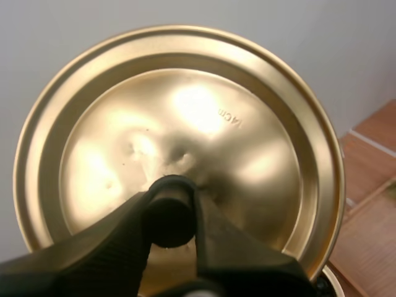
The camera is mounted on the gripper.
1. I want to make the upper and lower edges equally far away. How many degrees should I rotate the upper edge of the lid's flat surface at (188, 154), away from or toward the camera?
Turn it away from the camera by 8 degrees
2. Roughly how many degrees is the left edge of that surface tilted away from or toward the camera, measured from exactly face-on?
Away from the camera by 5 degrees
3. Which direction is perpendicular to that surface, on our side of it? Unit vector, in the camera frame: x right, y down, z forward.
x=-0.05, y=0.12, z=-0.99
